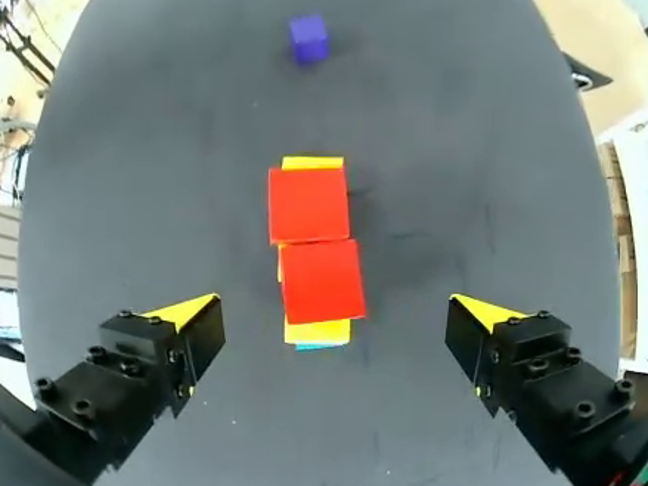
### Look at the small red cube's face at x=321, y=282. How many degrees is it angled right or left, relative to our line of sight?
right by 1°

